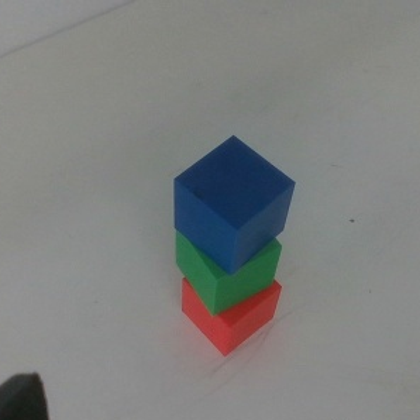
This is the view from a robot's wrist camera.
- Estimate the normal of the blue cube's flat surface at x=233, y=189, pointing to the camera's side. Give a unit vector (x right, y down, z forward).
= (0.00, -0.57, -0.82)
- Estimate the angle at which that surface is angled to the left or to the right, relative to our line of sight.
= Right by 2 degrees
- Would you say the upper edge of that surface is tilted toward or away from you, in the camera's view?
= Away
